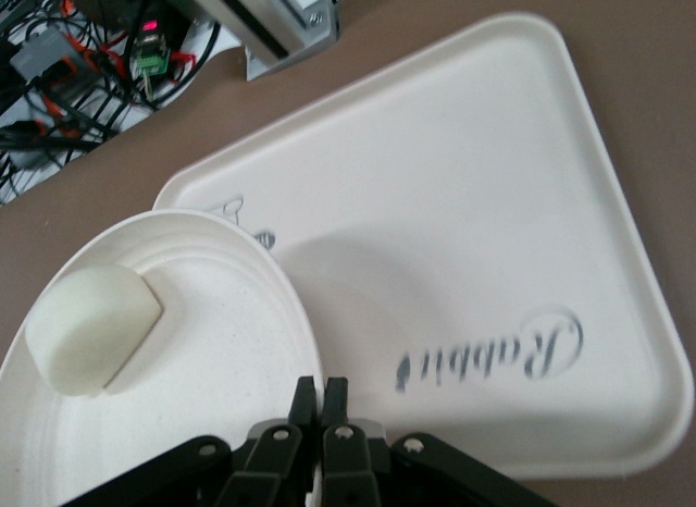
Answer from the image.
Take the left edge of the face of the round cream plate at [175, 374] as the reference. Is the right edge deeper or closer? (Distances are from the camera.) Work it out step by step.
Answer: Normal (right, down, forward): (-0.39, -0.25, -0.89)
Result: Closer
